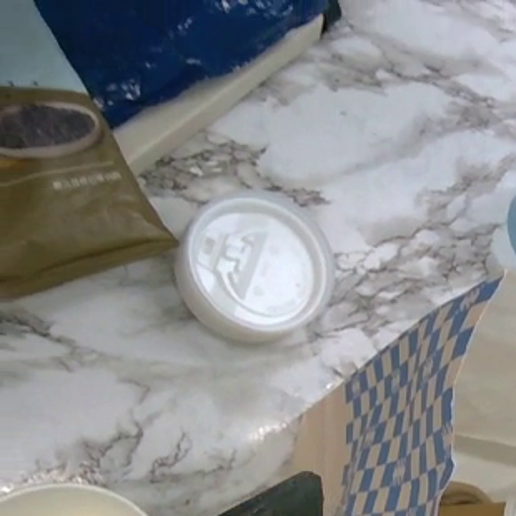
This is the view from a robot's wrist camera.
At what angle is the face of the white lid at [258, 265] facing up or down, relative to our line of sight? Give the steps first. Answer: Normal (right, down, forward): [0.31, -0.31, -0.90]
Result: 19° up
